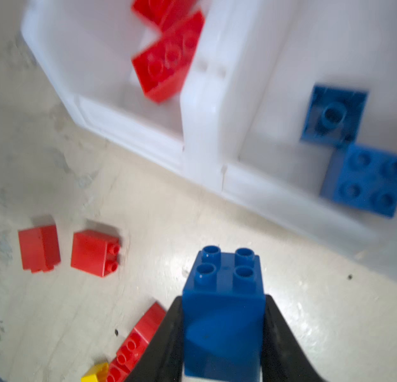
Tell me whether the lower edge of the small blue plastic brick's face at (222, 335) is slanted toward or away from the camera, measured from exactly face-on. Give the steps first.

Normal (right, down, forward): x=-0.17, y=0.13, z=-0.98
Result: away

